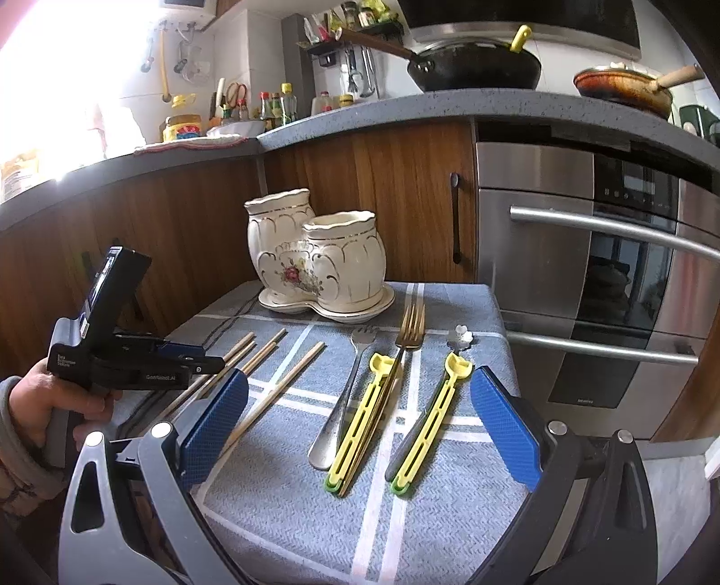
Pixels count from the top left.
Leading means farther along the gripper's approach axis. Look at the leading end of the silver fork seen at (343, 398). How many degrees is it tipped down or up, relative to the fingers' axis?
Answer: 11° up
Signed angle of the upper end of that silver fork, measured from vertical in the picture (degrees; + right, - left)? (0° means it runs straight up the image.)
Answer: 19
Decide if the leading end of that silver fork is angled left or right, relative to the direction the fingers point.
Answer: right
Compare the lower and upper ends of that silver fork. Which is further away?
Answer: the upper end
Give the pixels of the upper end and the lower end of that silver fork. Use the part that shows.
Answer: (368, 325) and (318, 469)
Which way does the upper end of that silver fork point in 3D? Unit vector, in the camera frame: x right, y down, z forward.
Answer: (0.20, -0.41, 0.89)
